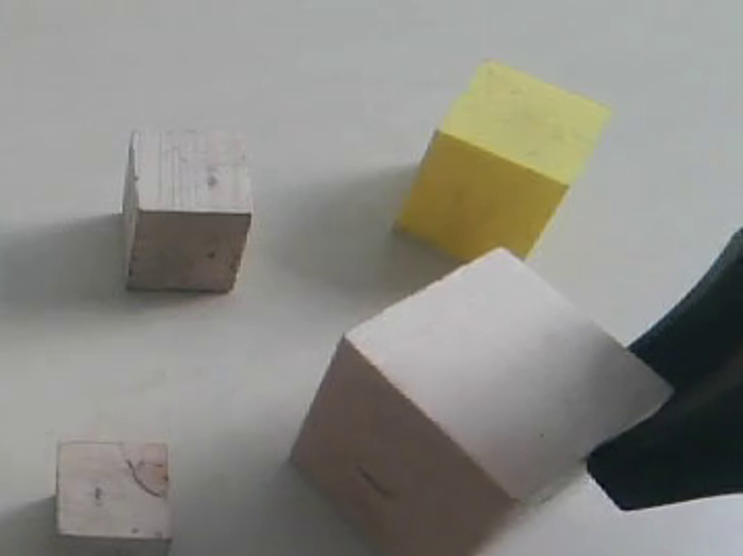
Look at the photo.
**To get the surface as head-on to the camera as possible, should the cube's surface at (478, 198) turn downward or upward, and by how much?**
turn it upward by 37 degrees

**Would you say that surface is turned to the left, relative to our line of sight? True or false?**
true

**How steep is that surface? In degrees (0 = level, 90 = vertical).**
88 degrees

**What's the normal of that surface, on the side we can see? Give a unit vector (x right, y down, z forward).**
x=-0.38, y=0.61, z=-0.69

